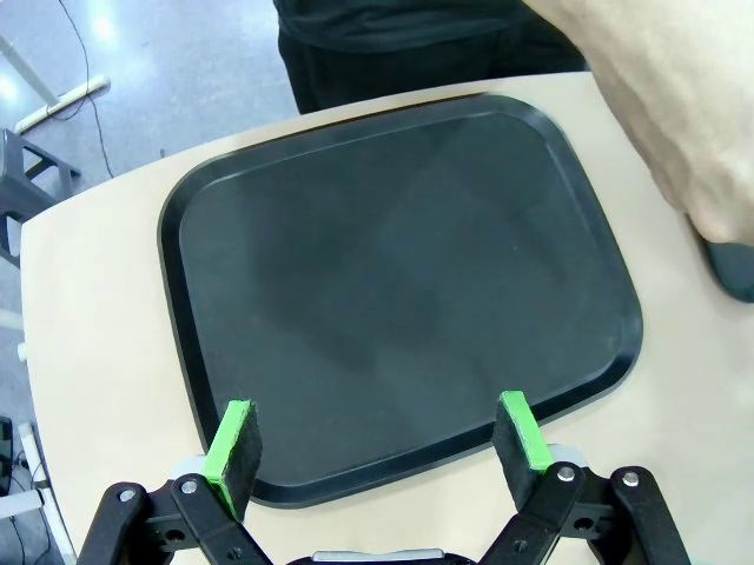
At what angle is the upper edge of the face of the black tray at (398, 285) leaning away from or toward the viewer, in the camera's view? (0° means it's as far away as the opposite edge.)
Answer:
14 degrees away
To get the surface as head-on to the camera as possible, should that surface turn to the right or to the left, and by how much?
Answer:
Turn it 6 degrees left
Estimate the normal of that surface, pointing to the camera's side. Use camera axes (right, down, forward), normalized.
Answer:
(0.05, -0.24, -0.97)
